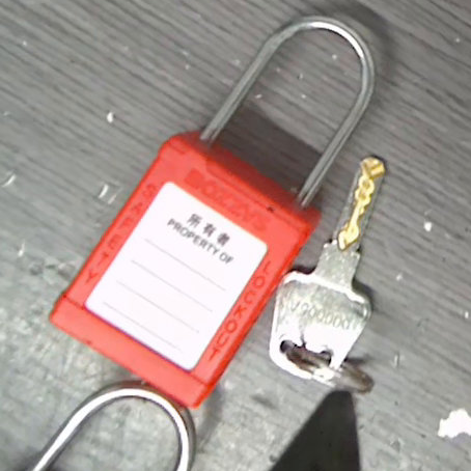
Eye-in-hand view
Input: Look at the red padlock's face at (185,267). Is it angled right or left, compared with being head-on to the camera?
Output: Left.
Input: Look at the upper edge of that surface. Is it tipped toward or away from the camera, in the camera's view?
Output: Toward.
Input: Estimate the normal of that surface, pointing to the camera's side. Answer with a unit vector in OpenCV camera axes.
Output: (-0.22, 0.17, -0.96)
